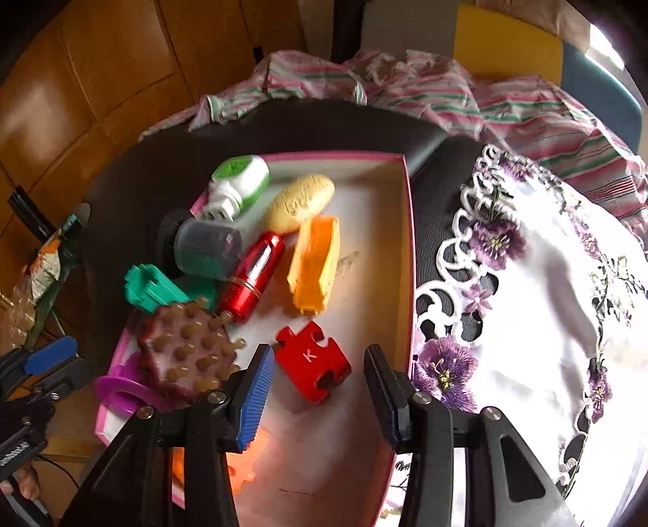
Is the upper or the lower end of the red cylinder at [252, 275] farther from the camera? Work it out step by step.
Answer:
Ends: upper [278, 232]; lower [227, 318]
Axis, lower to upper (right, down, forward): (0.35, -0.76, 0.55)
Result: upper
